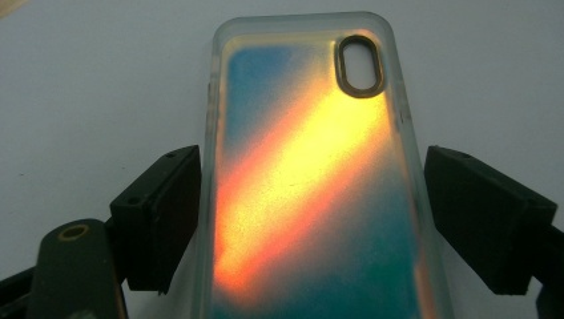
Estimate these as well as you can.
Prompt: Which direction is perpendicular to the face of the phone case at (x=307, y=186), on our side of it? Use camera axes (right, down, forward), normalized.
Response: x=-0.04, y=-0.35, z=-0.94

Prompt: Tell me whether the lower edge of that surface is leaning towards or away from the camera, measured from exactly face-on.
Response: towards the camera

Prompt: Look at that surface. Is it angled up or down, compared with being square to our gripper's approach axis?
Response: up

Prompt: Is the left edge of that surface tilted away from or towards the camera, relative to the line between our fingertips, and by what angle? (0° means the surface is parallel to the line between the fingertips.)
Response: 2 deg away from the camera

